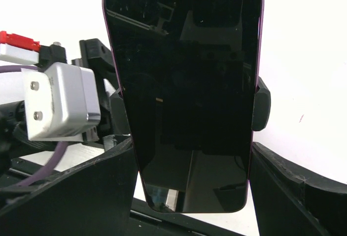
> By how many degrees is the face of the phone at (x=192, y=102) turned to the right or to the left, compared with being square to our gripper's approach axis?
to the left by 2 deg
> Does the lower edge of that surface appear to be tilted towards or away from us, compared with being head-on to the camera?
away from us
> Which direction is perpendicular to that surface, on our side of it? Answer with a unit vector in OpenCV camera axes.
(-0.12, 0.53, -0.84)
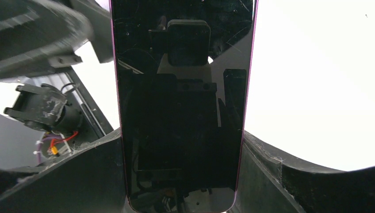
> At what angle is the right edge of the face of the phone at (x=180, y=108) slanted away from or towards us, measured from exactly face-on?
away from us by 2 deg
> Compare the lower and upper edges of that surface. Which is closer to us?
the upper edge
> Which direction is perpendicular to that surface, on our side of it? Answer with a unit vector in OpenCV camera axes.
(0.07, 0.29, -0.95)
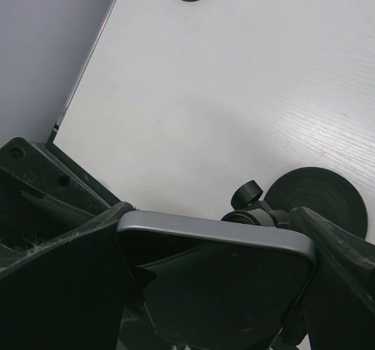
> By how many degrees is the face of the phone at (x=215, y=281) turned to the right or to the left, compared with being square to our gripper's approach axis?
to the left by 8 deg
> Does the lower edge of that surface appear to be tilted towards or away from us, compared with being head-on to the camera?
away from us
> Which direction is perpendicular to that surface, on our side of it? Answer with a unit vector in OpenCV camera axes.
(-0.21, 0.64, -0.74)
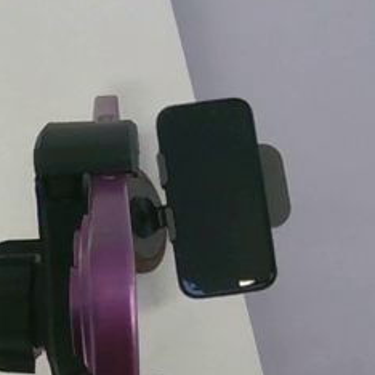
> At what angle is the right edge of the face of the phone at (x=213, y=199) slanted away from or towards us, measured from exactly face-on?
away from us by 2 deg
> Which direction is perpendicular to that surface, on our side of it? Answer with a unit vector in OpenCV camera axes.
(0.00, -0.20, -0.98)
